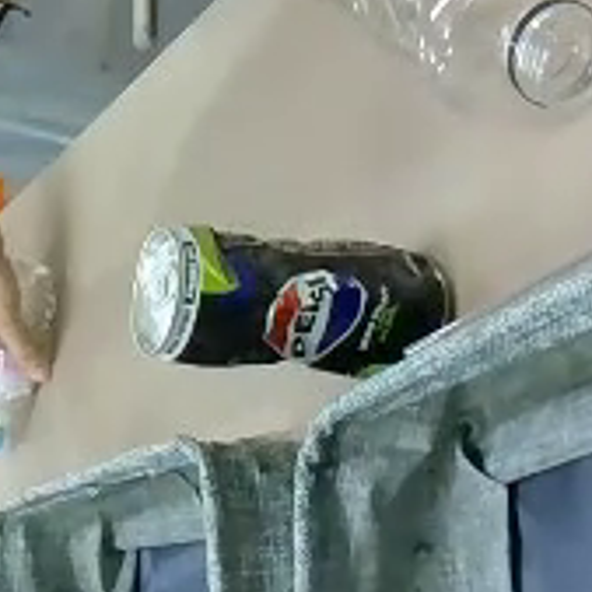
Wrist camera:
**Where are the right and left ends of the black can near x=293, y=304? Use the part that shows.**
x=453, y=314 and x=134, y=296

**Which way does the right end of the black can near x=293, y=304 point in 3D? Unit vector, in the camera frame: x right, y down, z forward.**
x=0.88, y=0.05, z=0.46

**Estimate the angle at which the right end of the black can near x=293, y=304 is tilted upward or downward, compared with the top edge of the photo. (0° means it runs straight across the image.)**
3° down

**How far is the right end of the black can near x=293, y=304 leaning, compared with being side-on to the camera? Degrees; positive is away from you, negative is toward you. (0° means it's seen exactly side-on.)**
28

